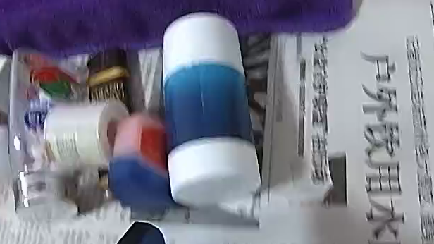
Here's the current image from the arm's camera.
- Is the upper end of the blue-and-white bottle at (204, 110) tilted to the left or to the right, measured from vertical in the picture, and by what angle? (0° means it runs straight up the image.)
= Left by 8 degrees.
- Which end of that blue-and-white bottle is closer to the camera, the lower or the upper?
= Lower.
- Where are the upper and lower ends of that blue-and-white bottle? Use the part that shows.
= (193, 13) and (220, 207)
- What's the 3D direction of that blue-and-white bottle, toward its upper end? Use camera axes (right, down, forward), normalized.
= x=-0.14, y=-0.89, z=0.43
